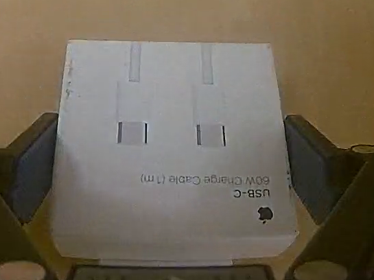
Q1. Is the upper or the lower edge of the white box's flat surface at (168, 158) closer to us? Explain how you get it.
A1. Normal (right, down, forward): [0.05, -0.47, -0.88]
Result: Lower

